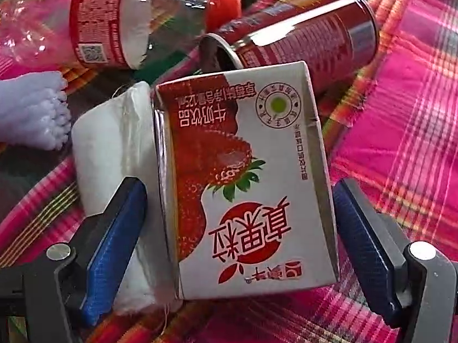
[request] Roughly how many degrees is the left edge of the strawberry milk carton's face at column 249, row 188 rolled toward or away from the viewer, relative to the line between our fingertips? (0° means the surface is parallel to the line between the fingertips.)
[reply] Away from the viewer by 6°.
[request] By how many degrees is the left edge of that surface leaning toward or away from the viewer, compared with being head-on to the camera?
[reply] Away from the viewer by 4°.
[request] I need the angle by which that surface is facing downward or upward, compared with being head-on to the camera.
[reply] Upward by 4°.
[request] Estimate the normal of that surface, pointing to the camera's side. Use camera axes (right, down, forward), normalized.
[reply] (-0.13, -0.11, -0.99)
